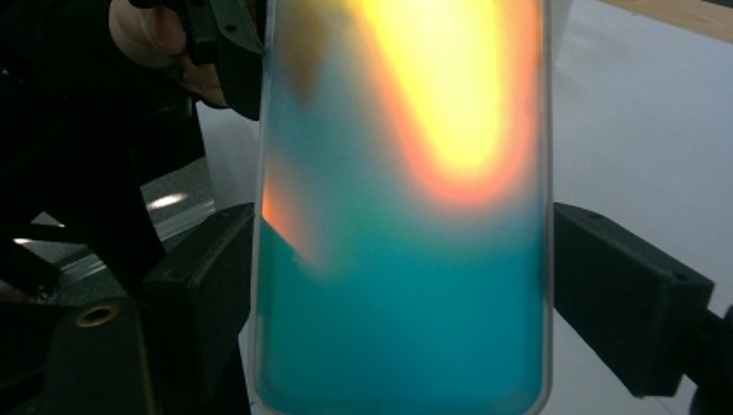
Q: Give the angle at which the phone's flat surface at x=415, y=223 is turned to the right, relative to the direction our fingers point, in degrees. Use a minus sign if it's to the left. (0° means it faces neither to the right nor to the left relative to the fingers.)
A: 0
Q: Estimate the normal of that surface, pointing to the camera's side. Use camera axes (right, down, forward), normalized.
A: [0.01, -0.10, -0.99]
